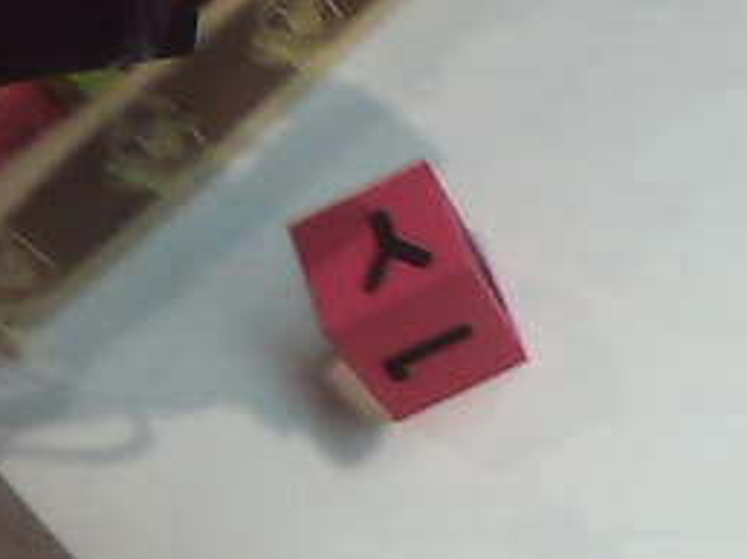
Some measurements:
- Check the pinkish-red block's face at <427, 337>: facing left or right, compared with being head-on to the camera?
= right
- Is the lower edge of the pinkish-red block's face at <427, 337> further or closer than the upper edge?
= further
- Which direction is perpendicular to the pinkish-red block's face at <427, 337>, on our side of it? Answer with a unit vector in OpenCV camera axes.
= [0.21, 0.64, -0.74]
